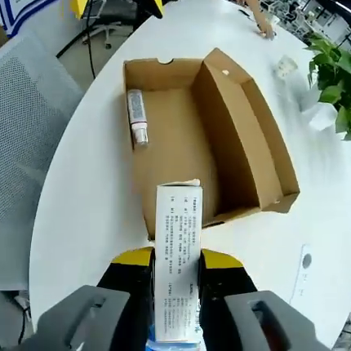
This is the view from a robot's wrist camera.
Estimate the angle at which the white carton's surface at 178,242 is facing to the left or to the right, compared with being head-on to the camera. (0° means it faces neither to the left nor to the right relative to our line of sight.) 4 degrees right
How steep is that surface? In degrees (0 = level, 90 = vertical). 8 degrees
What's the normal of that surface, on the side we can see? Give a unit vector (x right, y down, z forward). (0.06, -0.26, -0.96)
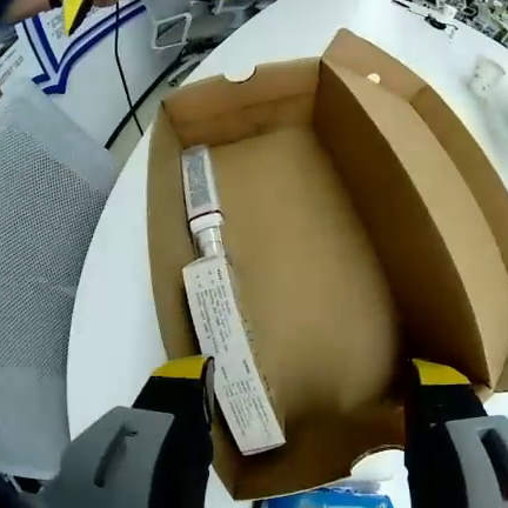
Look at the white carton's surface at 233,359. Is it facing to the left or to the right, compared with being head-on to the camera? left
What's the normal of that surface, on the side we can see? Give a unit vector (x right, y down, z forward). (-0.07, -0.33, -0.94)
